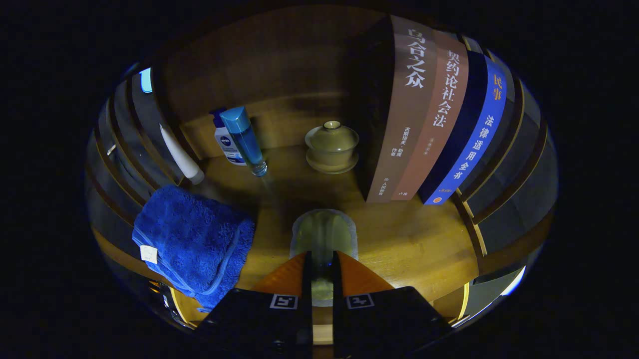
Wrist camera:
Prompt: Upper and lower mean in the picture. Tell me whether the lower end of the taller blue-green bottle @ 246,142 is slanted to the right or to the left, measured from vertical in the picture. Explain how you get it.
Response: Ends: lower 262,175; upper 232,108
Result: right

